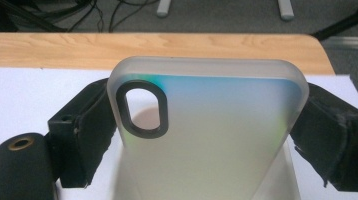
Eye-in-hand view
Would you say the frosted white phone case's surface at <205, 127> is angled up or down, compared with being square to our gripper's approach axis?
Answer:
Down
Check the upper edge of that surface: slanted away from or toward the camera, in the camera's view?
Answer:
Toward
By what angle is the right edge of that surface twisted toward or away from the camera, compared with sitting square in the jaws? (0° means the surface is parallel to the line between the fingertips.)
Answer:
Toward by 4°
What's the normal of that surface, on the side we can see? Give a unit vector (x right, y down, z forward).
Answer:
[-0.06, 0.63, -0.77]
